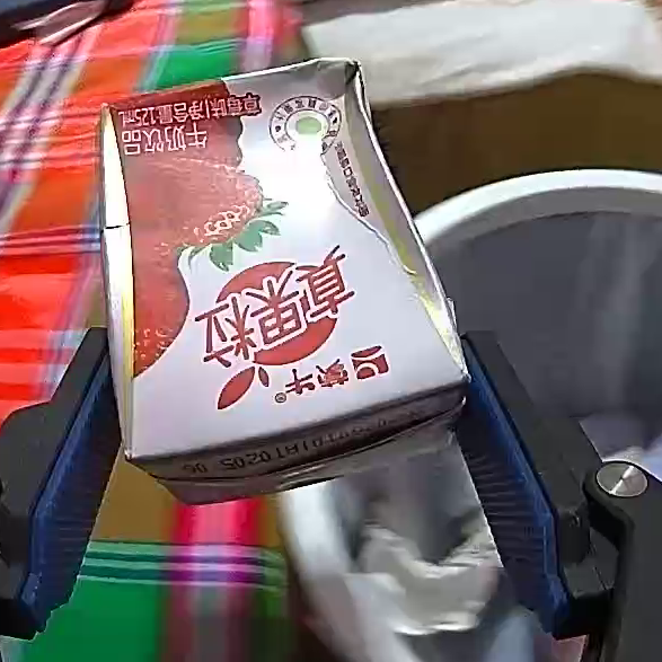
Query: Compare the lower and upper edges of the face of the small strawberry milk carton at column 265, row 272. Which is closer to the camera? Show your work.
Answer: Normal (right, down, forward): x=-0.03, y=-0.45, z=-0.89
Result: the lower edge
